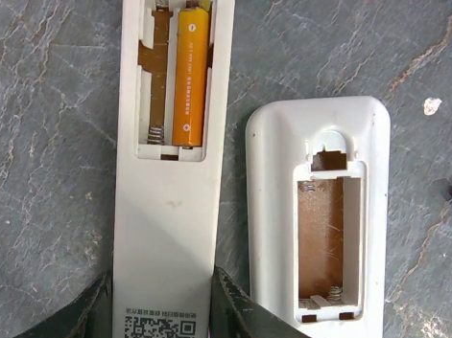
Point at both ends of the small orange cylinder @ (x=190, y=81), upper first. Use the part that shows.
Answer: (x=195, y=7) and (x=185, y=146)
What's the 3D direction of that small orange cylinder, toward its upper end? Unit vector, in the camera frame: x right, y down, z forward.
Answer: x=0.08, y=-1.00, z=0.00
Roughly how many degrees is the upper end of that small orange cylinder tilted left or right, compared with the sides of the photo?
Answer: 4 deg right
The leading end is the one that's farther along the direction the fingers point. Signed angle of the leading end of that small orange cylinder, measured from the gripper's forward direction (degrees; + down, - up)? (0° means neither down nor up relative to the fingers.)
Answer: -50
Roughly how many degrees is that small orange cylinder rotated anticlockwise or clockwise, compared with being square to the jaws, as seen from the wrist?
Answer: 5 deg clockwise
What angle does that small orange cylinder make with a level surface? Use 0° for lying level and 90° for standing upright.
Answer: 0 deg
